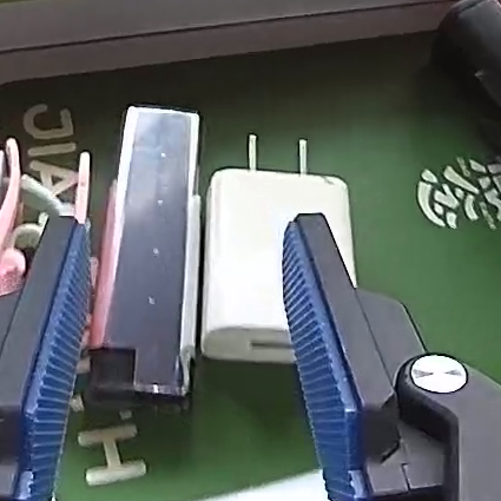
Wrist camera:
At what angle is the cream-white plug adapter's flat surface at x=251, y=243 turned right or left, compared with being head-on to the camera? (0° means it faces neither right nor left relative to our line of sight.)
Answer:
Right by 9°
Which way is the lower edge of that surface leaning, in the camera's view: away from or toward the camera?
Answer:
Toward
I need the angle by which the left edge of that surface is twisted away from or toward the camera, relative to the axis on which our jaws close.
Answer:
Toward by 2°
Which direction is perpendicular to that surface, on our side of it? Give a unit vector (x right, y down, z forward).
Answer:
x=0.14, y=-0.46, z=-0.88
